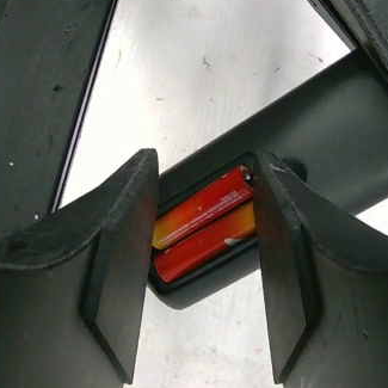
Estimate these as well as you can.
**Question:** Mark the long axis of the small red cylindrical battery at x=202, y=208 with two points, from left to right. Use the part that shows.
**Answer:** x=150, y=240 and x=253, y=177

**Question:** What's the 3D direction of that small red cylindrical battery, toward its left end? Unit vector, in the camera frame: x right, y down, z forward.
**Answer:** (-0.80, 0.50, 0.34)

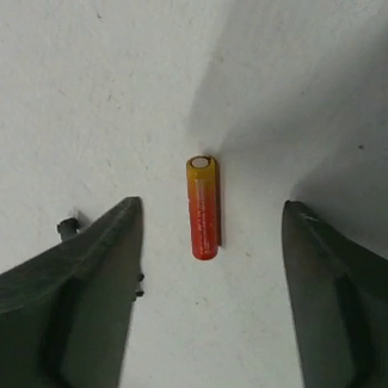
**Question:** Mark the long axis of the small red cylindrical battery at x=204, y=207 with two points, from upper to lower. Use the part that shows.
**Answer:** x=201, y=155 and x=207, y=259

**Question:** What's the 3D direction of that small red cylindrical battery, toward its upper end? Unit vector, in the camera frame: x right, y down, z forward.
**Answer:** (-0.06, -0.80, -0.60)

